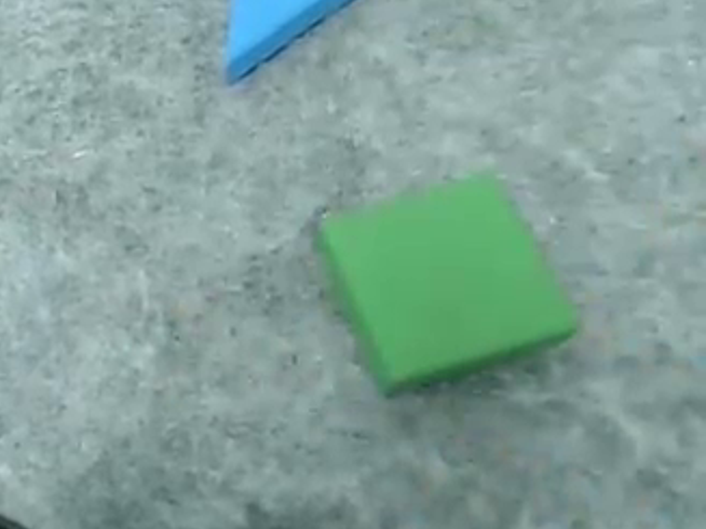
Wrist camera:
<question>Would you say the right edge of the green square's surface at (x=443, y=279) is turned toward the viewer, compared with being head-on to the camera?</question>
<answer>no</answer>
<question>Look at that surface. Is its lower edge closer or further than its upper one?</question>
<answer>closer</answer>
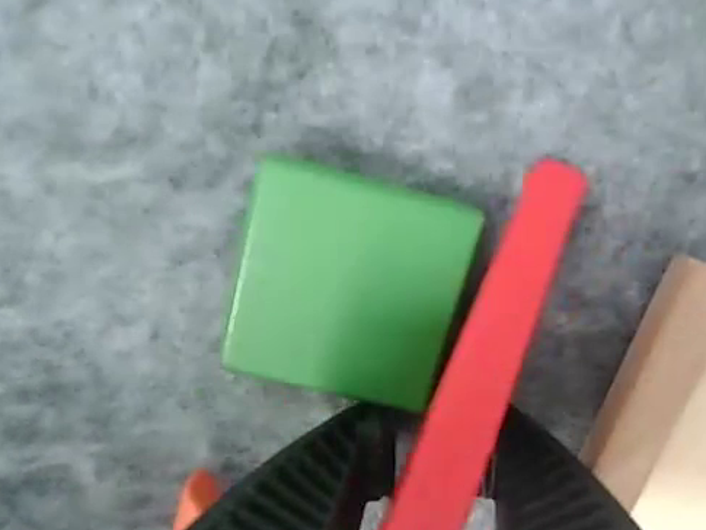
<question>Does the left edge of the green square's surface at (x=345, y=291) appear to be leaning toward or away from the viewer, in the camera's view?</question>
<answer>away</answer>
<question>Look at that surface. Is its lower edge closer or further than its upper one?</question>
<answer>further</answer>
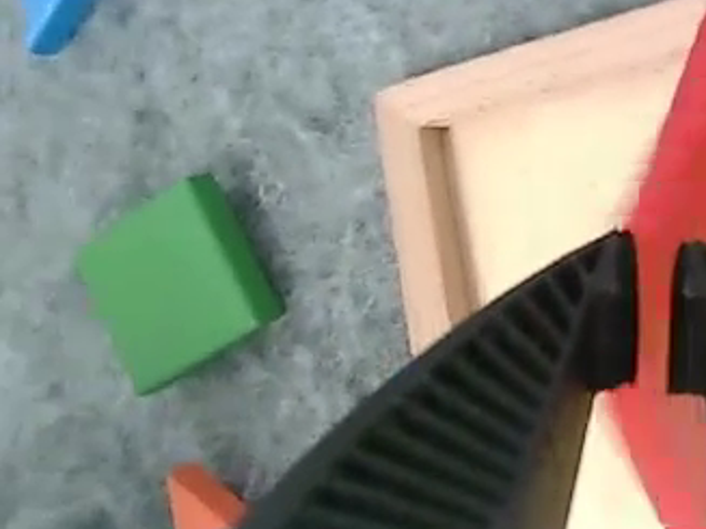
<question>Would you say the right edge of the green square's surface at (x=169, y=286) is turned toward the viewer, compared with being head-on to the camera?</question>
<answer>yes</answer>
